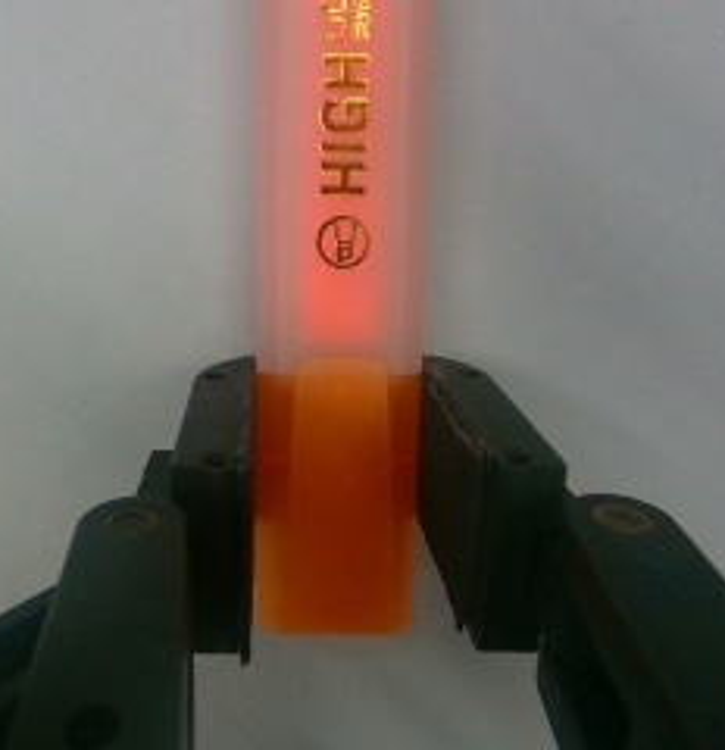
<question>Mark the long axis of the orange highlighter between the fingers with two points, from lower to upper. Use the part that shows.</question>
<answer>(331, 636) and (357, 0)</answer>
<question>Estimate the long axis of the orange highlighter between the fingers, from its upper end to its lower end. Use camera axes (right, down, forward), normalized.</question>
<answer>(-0.05, 0.98, 0.17)</answer>
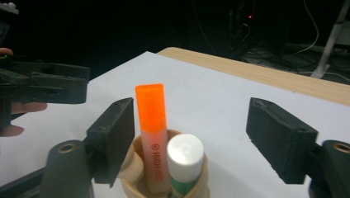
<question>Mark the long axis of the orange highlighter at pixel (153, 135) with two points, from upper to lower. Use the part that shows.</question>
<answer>(149, 84) and (157, 192)</answer>
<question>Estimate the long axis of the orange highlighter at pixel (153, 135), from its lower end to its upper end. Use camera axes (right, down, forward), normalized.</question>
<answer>(-0.02, -0.93, -0.38)</answer>
